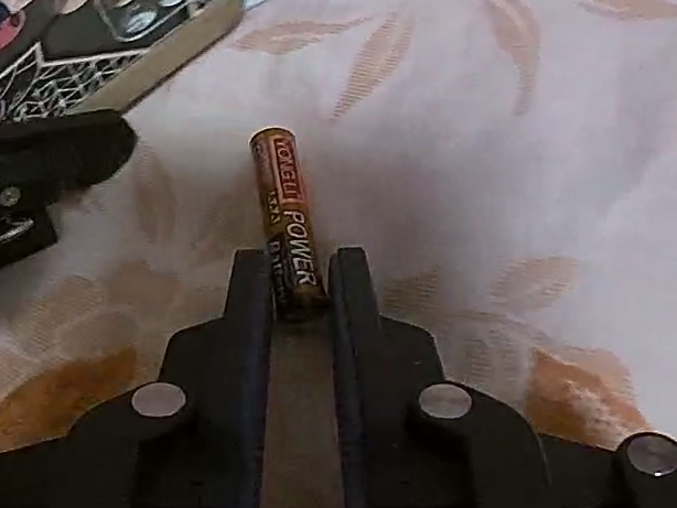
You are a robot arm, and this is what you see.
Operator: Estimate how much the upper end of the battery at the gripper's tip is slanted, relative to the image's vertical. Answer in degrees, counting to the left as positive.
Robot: 10
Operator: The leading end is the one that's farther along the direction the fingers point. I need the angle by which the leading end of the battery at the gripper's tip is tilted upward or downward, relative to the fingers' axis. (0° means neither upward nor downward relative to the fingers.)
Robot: 35 deg upward.
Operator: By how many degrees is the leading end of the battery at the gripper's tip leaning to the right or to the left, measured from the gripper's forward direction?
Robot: 11 deg to the left.
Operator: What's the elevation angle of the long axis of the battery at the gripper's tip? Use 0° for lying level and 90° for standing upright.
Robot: 1 deg.
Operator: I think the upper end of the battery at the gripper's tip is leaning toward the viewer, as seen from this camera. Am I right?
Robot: No.
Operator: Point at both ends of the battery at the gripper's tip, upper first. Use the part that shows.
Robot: <270, 127> and <305, 320>
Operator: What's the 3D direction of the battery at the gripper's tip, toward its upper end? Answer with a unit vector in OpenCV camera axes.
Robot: [-0.20, -0.88, 0.43]
